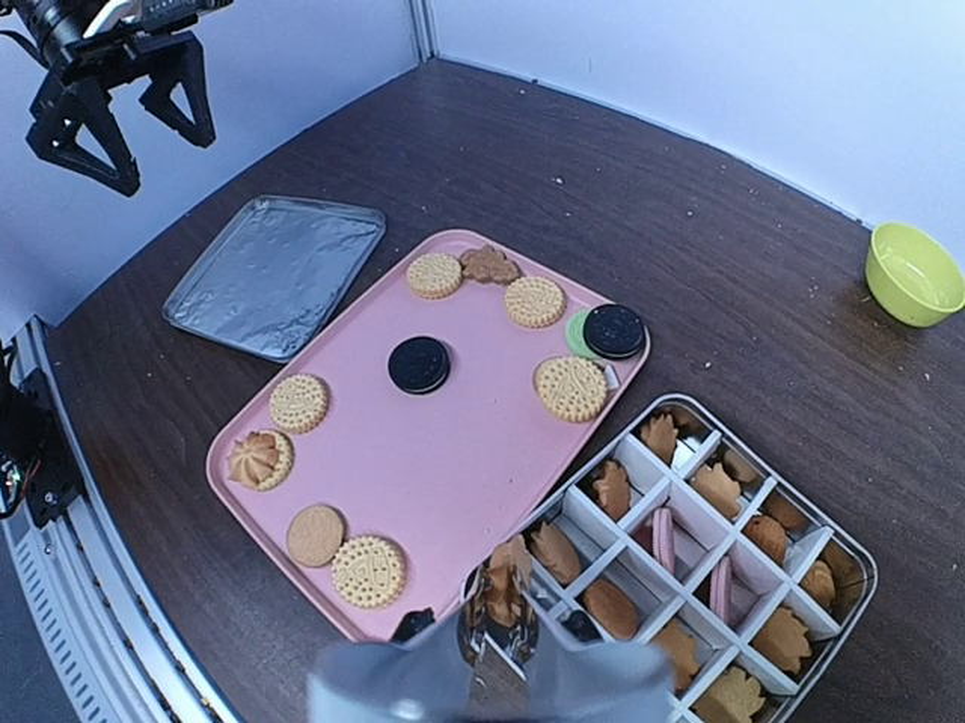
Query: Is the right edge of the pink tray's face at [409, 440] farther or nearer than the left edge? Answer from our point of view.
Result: nearer
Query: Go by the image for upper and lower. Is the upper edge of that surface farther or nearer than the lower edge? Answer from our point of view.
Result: farther
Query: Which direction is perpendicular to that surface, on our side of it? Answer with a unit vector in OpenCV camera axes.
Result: (-0.09, -0.55, -0.83)
